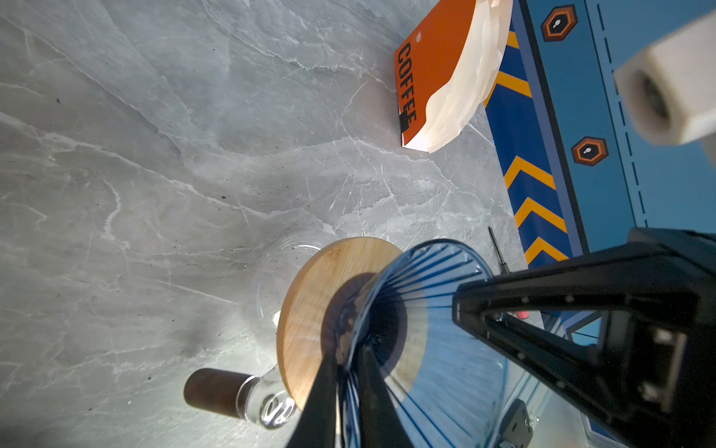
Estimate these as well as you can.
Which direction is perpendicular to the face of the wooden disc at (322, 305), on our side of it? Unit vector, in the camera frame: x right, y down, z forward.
(0.52, -0.09, -0.85)
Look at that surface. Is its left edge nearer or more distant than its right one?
nearer
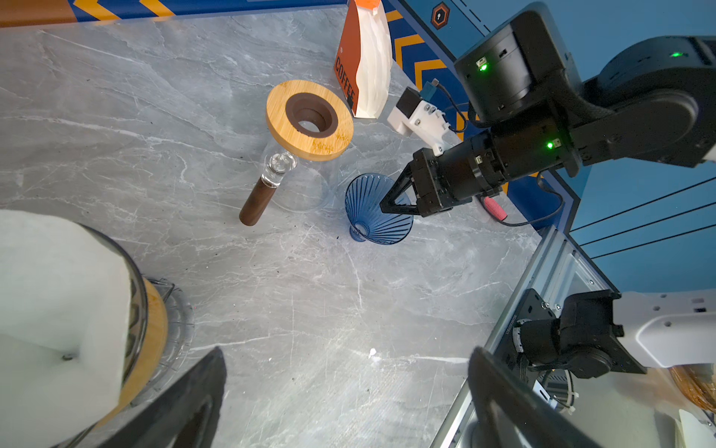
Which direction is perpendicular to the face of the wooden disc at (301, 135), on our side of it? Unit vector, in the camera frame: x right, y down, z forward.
(0.39, -0.38, -0.84)
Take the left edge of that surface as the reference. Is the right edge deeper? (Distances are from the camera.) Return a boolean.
true
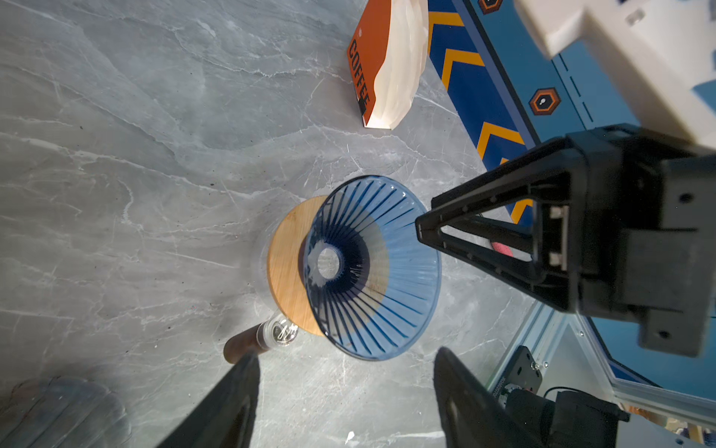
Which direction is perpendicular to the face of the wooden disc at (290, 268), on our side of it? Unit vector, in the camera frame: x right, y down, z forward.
(0.46, -0.18, -0.87)
